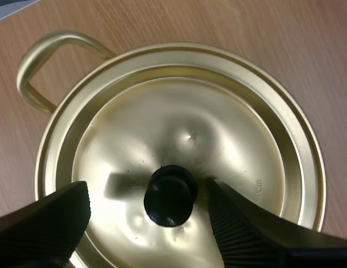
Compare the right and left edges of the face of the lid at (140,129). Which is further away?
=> left
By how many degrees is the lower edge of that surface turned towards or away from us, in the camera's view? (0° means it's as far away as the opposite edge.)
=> 1° away
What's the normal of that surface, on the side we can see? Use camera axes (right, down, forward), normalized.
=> x=-0.10, y=0.03, z=-0.99
